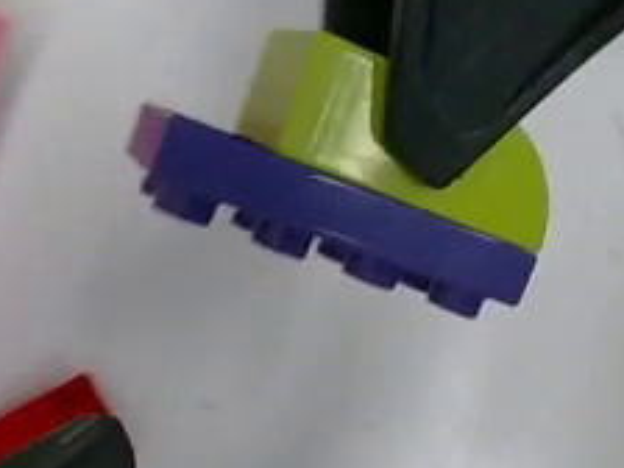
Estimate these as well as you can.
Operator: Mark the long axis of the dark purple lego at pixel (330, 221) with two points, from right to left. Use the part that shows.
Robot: (522, 295) and (130, 143)
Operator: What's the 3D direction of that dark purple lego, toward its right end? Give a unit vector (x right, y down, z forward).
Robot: x=0.89, y=0.34, z=0.30
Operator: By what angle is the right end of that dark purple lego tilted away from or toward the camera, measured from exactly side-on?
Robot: away by 19°
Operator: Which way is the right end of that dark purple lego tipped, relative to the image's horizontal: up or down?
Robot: down
